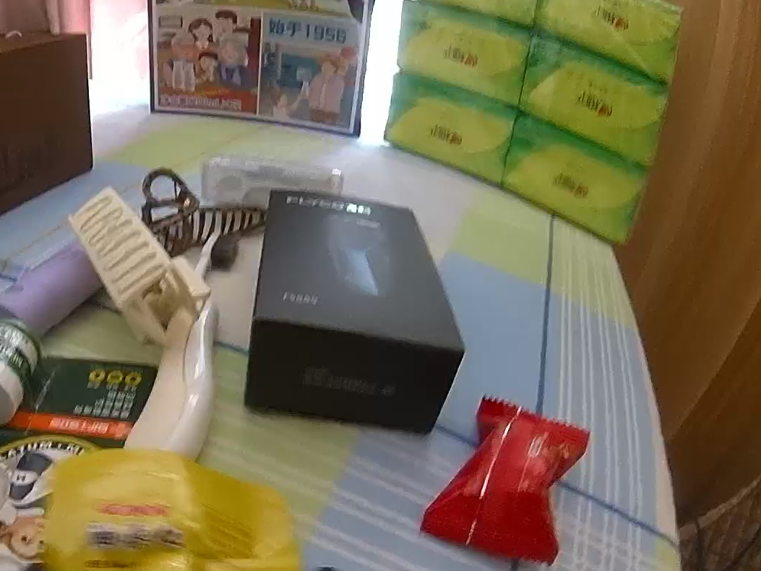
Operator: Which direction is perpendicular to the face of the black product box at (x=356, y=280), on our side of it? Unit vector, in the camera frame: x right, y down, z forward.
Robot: x=0.22, y=-0.84, z=-0.50
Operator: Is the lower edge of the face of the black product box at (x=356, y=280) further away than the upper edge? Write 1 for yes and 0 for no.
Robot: 0
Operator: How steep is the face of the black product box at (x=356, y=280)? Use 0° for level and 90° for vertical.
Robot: 0 degrees.
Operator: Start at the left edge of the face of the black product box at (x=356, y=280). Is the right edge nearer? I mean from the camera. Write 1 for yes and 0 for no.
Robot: 0
